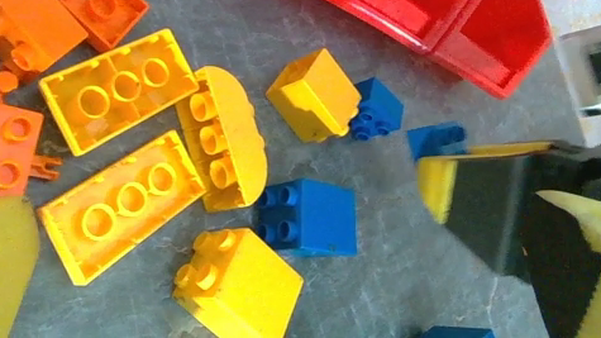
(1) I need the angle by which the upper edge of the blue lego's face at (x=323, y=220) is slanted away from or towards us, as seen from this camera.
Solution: away by 7 degrees
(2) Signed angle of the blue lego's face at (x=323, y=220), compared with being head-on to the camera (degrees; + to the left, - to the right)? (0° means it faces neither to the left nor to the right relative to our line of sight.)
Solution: -46
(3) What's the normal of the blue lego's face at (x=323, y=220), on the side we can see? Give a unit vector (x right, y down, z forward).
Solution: (0.68, -0.15, -0.71)
